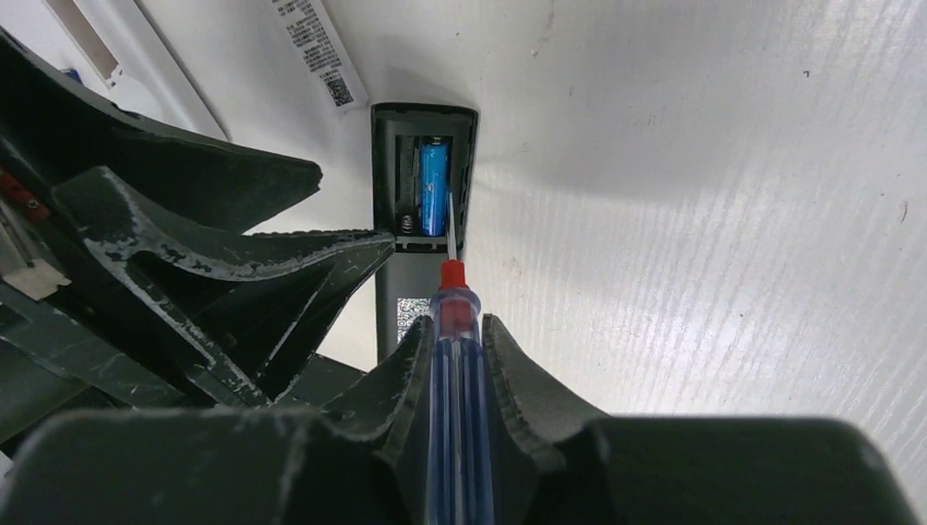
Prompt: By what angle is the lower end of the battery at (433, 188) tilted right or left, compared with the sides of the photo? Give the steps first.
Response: Ends: lower (433, 235); upper (434, 139)
Result: left by 1 degree

